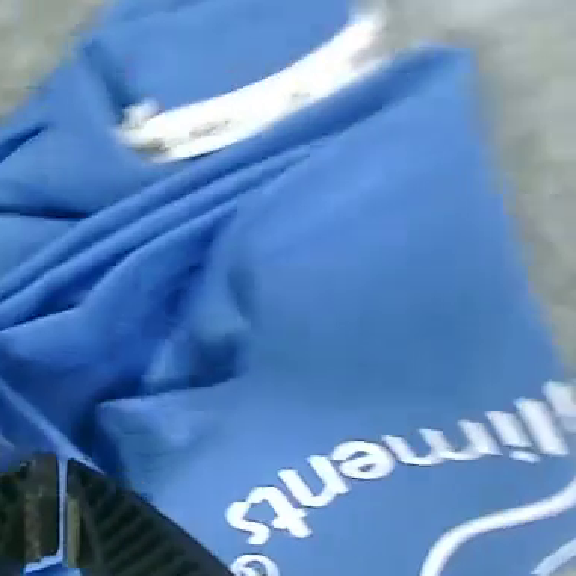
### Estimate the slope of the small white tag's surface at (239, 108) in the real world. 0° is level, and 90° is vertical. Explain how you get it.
Normal (right, down, forward): [0.16, 0.09, -0.98]
Up: [0.20, 0.38, -0.90]
Result: 18°

